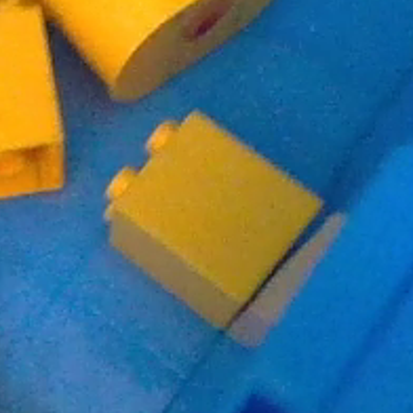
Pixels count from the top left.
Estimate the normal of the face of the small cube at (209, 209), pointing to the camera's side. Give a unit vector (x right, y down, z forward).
(0.11, -0.32, -0.94)
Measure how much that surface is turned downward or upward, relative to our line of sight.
Upward by 18°
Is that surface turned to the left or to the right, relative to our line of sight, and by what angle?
To the right by 7°
